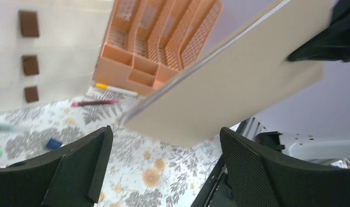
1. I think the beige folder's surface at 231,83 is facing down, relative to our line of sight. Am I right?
yes
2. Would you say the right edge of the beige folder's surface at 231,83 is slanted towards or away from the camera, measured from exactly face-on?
away from the camera
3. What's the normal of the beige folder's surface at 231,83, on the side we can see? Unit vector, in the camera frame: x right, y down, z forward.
[0.32, 0.76, -0.57]
